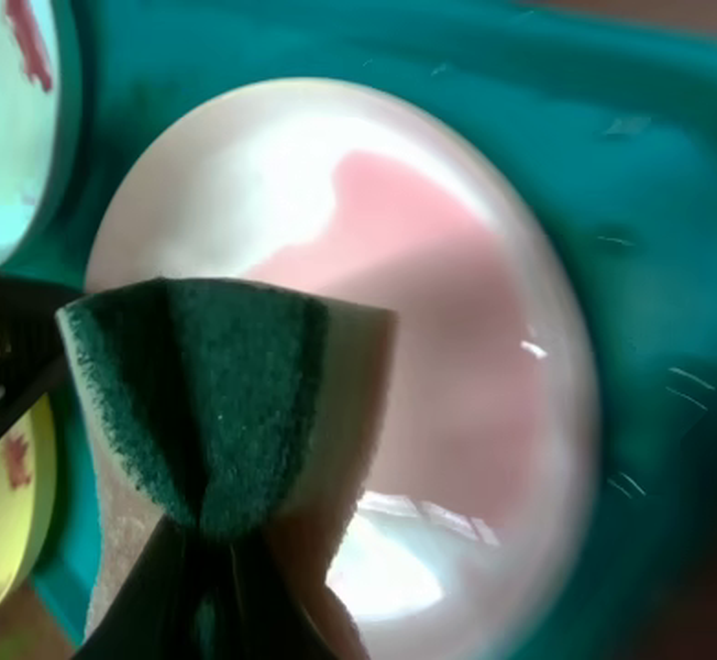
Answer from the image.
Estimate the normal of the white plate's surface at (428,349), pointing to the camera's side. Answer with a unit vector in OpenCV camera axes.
x=-0.48, y=0.07, z=-0.88
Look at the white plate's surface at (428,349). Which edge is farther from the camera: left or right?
the left edge
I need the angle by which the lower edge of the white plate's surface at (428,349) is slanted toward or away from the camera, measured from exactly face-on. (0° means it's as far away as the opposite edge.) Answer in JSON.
{"direction": "away", "degrees": 6}
